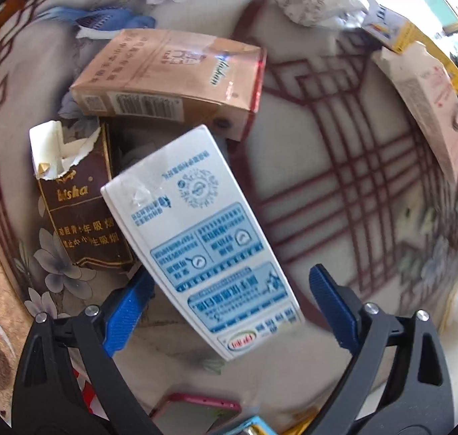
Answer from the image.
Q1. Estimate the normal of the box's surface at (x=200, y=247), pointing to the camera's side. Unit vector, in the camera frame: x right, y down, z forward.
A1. (0.12, 0.20, -0.97)

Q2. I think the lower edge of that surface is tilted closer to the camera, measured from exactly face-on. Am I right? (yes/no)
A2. no

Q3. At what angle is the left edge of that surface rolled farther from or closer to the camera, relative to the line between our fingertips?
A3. closer to the camera by 7 degrees

